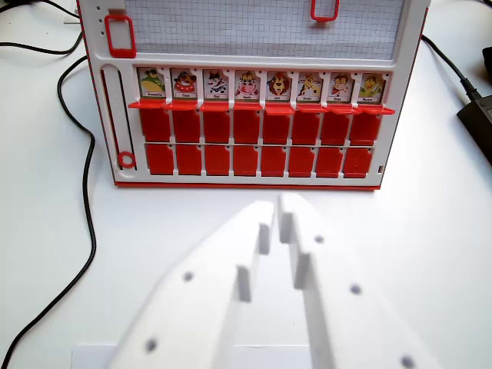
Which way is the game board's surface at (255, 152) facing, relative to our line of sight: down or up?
down
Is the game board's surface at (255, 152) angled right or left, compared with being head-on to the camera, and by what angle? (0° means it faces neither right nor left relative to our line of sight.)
4° right
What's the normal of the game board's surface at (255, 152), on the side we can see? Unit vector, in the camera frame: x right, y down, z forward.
[0.03, 0.45, -0.89]
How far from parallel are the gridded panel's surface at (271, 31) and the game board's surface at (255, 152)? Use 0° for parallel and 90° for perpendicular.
2°
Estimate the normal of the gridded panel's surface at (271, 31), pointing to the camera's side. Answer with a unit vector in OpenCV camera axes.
[0.02, 0.48, -0.88]
